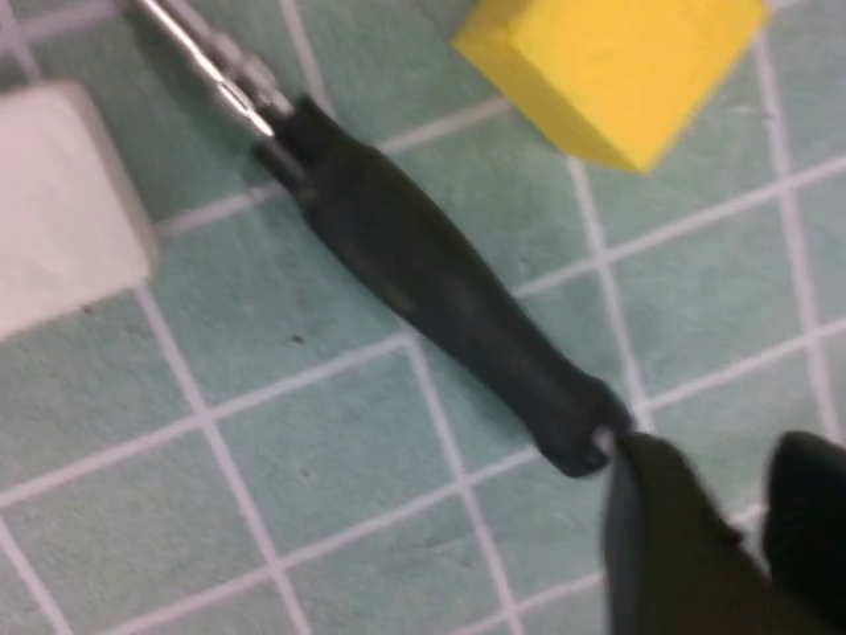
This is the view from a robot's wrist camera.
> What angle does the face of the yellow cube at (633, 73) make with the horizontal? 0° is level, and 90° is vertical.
1°
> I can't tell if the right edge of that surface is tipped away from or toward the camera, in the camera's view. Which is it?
away
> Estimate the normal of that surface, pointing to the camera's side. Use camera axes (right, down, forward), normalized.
(0.21, 0.24, -0.95)
